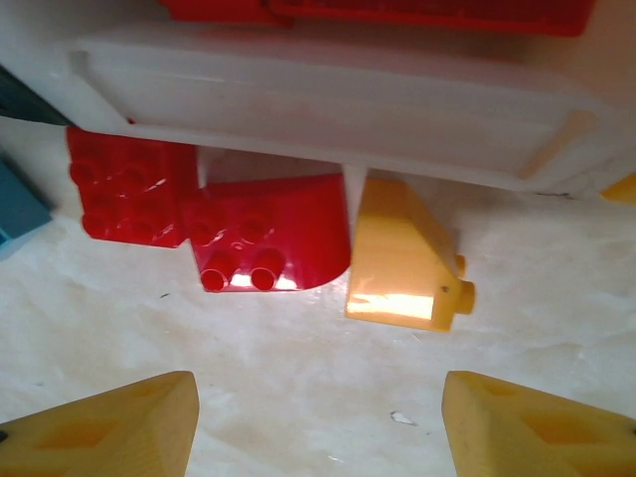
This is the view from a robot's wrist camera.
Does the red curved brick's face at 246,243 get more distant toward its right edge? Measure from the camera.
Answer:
Nope
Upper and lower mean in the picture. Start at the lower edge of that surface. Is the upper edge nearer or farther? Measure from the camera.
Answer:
Nearer
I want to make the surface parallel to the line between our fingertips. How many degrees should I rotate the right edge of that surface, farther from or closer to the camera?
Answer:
Turn it farther from the camera by 8°
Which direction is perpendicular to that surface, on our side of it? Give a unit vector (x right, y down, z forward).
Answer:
[-0.13, 0.34, -0.93]
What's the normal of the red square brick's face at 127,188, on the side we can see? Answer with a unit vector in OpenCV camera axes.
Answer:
[-0.17, 0.38, -0.91]
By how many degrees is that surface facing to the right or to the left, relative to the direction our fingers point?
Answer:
To the left by 10°
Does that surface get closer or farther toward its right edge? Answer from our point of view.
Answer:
Closer
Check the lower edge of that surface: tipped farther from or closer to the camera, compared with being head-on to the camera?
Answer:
Farther from the camera
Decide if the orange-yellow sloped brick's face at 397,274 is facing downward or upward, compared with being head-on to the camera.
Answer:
Downward
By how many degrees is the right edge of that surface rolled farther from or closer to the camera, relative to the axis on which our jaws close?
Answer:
Closer to the camera by 10°
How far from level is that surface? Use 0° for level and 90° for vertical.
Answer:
0°
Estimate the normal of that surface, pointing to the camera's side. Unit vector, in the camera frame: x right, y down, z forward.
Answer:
[-0.17, 0.42, -0.89]
